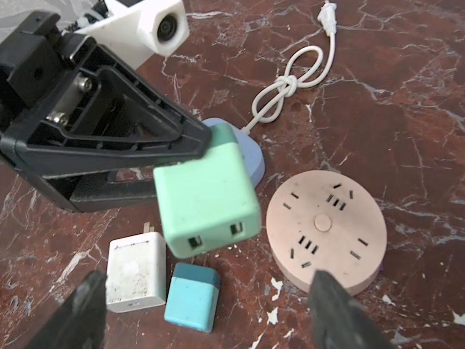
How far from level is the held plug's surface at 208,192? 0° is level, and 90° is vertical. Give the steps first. Normal (right, down, forward): x=-0.13, y=-0.39, z=-0.91
Up: x=-0.21, y=-0.49, z=-0.85
Result: 8 degrees.
